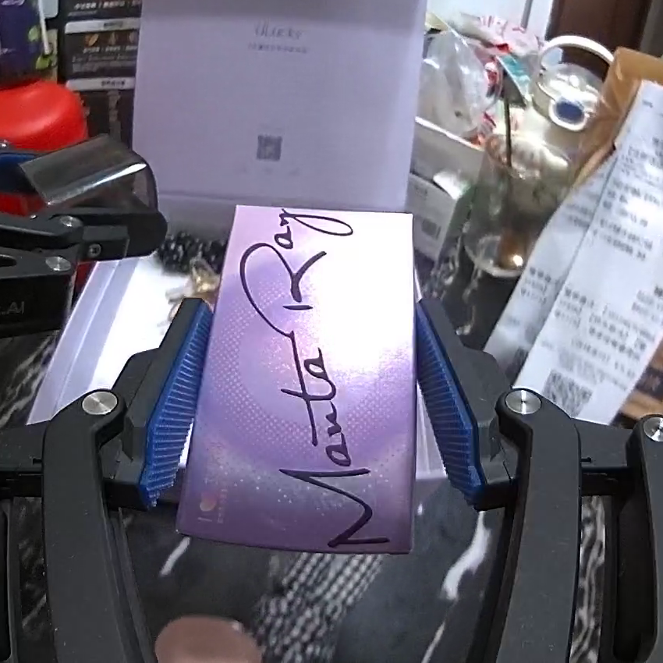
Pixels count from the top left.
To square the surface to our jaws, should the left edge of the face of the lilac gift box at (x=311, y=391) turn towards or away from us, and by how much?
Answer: Turn it 1° towards us
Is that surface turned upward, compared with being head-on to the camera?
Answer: Yes
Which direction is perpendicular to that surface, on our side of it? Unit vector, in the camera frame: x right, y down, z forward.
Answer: [0.02, -0.37, -0.93]
